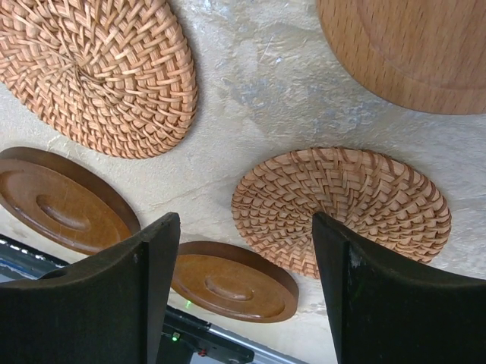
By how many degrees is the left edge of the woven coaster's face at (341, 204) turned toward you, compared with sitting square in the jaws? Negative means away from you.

-15

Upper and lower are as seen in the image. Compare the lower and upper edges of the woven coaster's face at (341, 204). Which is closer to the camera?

Upper.

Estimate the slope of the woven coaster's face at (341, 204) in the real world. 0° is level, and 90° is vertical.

4°.

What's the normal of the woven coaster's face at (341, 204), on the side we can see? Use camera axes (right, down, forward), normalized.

x=-0.28, y=0.65, z=-0.71

